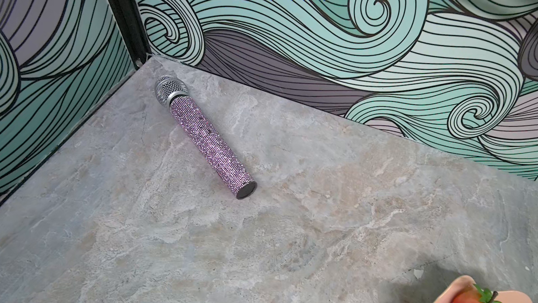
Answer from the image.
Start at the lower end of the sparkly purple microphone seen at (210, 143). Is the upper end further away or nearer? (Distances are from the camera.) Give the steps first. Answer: Ends: upper (160, 76); lower (249, 195)
Axis, lower to upper (right, down, forward): x=-0.57, y=-0.65, z=0.50
Result: Further away.
